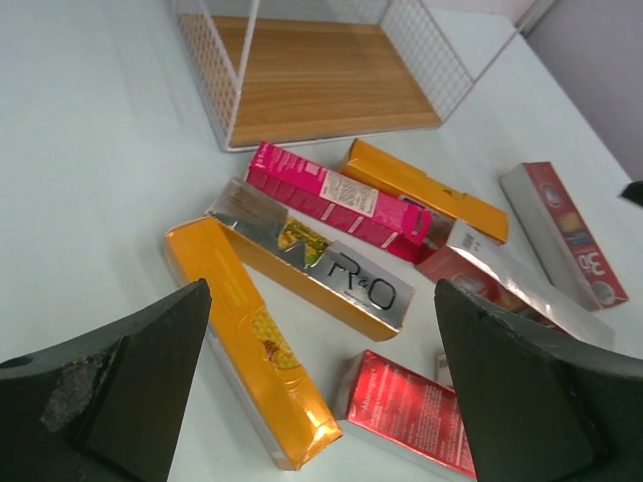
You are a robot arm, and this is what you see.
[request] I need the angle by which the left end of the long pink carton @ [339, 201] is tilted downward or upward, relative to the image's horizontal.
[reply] up by 25 deg
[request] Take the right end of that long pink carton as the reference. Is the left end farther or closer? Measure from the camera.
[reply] closer
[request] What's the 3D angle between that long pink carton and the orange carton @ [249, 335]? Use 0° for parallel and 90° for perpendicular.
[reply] 43 deg
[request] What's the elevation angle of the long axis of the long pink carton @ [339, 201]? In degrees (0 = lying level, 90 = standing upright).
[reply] 0 deg
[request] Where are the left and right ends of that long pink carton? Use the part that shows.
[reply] [251, 161] and [427, 241]
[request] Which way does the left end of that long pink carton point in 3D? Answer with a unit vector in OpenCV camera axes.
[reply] (-0.91, -0.40, -0.15)
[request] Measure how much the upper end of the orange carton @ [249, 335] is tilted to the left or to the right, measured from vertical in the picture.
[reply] left by 26 deg
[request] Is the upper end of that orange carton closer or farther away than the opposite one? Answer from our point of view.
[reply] farther away
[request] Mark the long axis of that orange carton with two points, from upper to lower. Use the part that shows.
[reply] [192, 220] and [310, 460]
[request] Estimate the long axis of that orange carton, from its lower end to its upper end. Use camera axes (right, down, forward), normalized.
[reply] (-0.48, -0.84, 0.25)
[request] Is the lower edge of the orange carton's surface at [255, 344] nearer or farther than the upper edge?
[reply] nearer
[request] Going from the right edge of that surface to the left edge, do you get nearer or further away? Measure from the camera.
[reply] nearer
